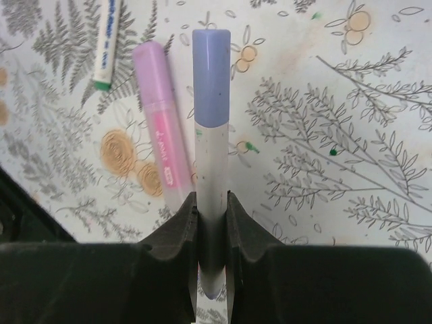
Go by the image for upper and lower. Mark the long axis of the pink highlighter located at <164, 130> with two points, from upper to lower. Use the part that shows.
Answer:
<143, 42> and <183, 210>
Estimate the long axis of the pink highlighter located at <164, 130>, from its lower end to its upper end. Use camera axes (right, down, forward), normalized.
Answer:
x=-0.20, y=-0.97, z=-0.13
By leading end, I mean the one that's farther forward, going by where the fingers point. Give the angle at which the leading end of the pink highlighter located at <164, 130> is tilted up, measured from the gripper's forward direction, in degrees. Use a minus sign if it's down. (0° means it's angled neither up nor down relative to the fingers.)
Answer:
49
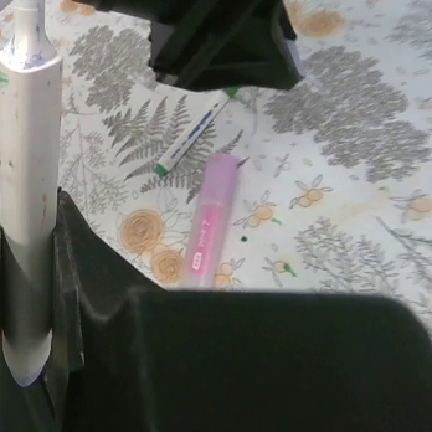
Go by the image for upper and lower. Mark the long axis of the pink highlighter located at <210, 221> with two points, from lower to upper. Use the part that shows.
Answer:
<195, 290> and <225, 153>
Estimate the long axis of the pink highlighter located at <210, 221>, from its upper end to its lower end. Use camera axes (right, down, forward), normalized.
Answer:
x=-0.21, y=0.93, z=-0.31
